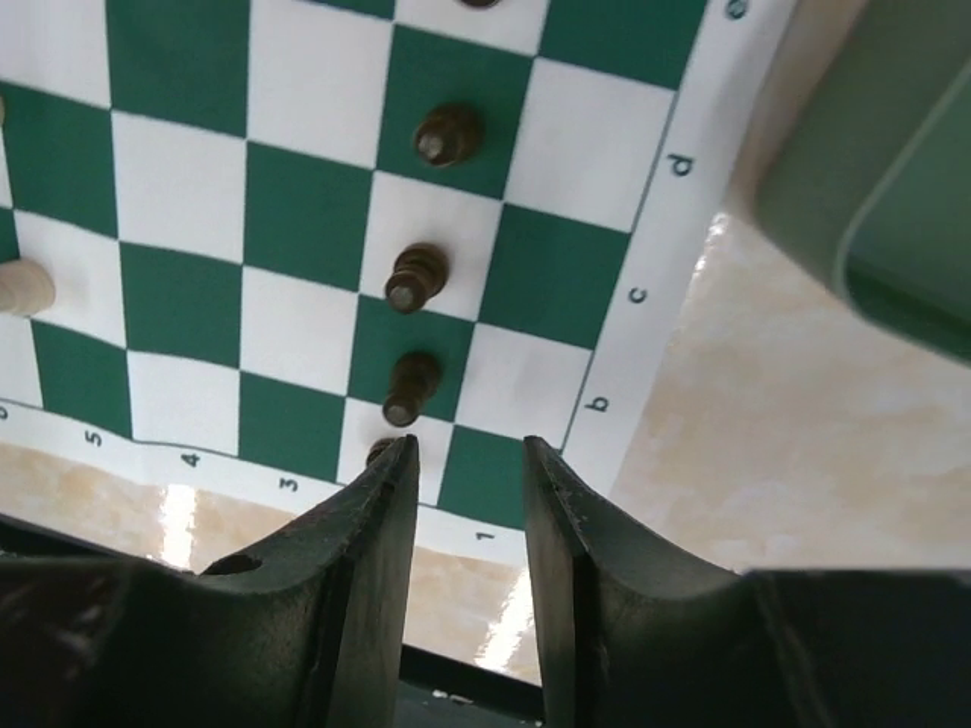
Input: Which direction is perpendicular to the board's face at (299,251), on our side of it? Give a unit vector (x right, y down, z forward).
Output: (-0.10, 0.43, -0.90)
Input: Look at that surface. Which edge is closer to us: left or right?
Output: The right edge
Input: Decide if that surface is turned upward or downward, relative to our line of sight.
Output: Downward
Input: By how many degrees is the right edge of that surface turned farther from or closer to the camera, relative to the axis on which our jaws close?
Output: 6 degrees closer to the camera
